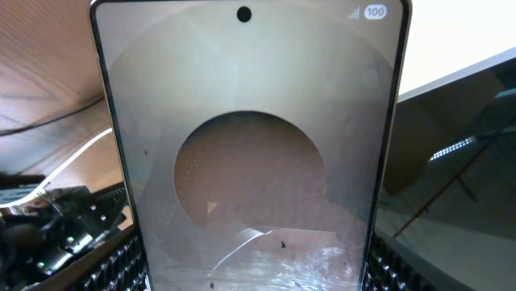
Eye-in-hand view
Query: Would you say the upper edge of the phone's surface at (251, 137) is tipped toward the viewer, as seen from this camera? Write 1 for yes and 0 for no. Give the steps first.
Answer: Normal (right, down, forward): x=-0.05, y=0.37, z=-0.93
Result: 1
